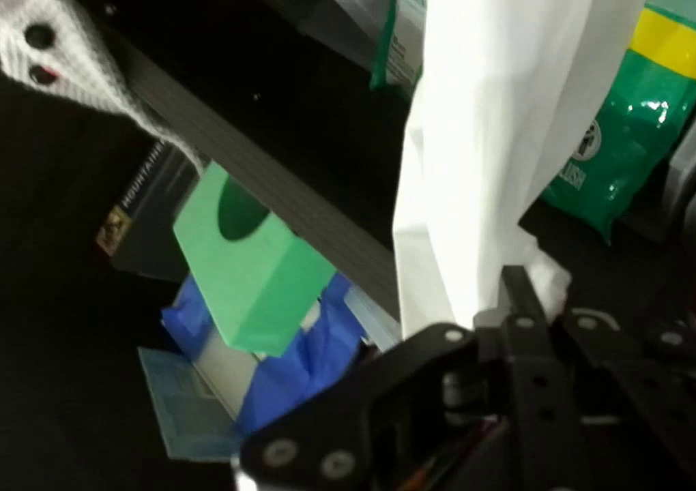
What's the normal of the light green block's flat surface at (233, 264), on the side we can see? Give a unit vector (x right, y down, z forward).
[-0.72, -0.31, -0.62]
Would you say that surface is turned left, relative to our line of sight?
Yes
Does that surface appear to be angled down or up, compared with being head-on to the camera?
Up
